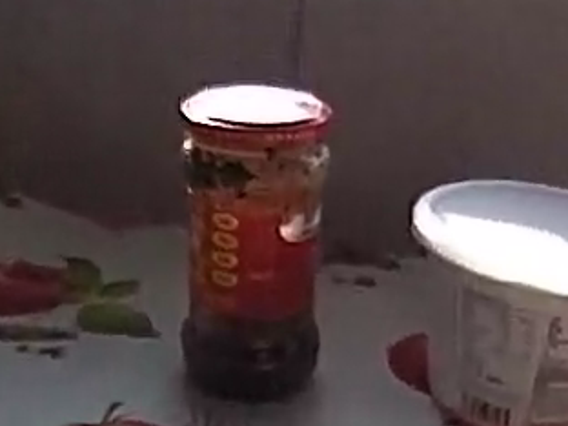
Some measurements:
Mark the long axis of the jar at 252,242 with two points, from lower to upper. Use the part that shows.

246,401 and 255,83

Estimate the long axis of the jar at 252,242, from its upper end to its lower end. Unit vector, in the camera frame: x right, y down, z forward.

[-0.04, 0.93, 0.37]

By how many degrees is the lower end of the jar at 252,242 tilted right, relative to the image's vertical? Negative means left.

-2

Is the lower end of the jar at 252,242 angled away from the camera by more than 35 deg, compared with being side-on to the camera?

no

